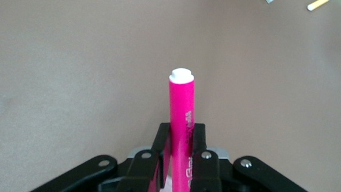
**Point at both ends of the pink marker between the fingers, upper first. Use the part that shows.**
182,68 and 182,191

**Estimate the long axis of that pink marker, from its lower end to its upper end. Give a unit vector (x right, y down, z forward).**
x=-0.02, y=-0.90, z=-0.44

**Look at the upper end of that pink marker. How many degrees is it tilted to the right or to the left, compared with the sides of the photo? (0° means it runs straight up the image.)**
0 deg

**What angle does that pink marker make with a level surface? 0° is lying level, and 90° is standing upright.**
35 deg

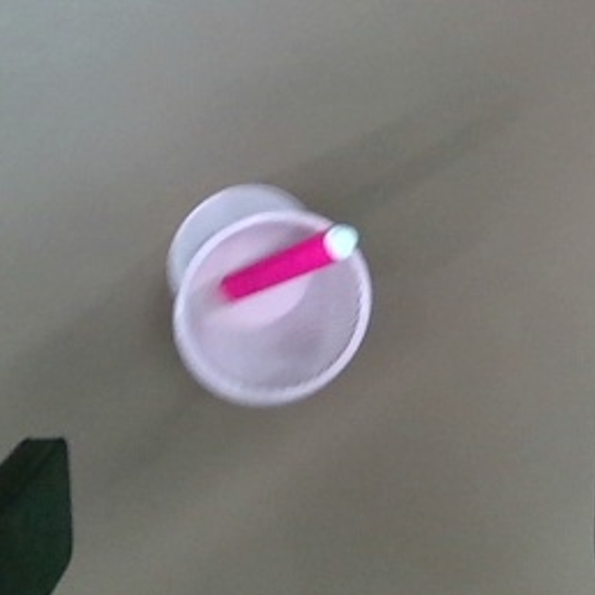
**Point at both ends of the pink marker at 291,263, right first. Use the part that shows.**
357,234 and 223,291

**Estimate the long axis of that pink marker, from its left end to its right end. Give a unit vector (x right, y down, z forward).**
x=0.57, y=-0.21, z=-0.80

